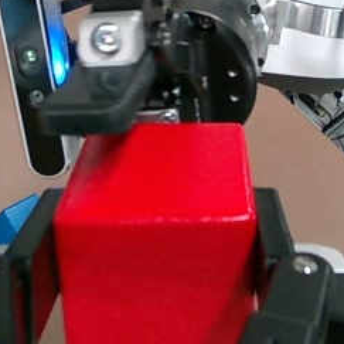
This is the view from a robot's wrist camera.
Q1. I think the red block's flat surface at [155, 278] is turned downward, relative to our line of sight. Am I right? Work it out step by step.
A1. Normal (right, down, forward): (-0.05, 0.49, -0.87)
Result: Yes.

